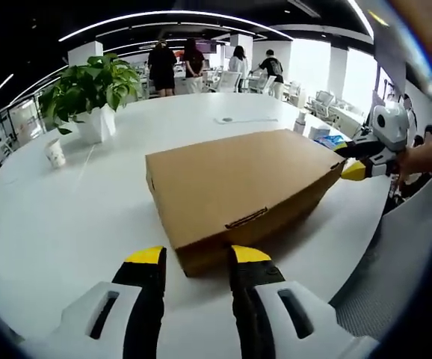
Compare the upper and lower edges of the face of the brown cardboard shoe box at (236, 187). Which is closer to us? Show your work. Normal (right, down, forward): x=0.03, y=-0.77, z=-0.64
Result: Lower
